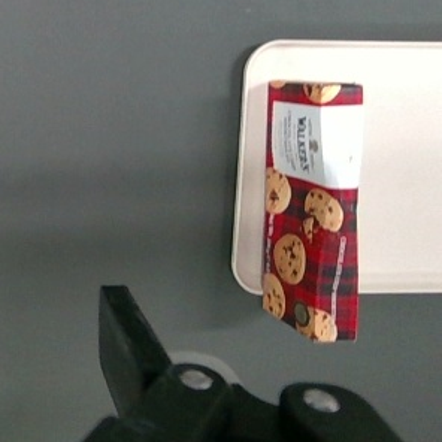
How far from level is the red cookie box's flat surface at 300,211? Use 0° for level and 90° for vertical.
88 deg
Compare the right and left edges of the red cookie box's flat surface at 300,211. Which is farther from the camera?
left
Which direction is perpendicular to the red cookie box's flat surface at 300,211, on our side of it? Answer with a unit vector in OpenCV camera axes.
(-0.91, 0.05, -0.41)
